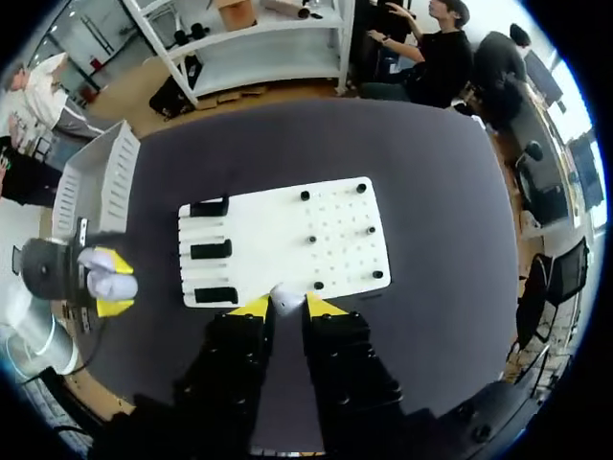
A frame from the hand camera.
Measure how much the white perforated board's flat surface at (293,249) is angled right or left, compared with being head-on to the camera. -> 3° left
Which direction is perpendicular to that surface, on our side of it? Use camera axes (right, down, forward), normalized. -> x=0.00, y=-0.18, z=-0.98
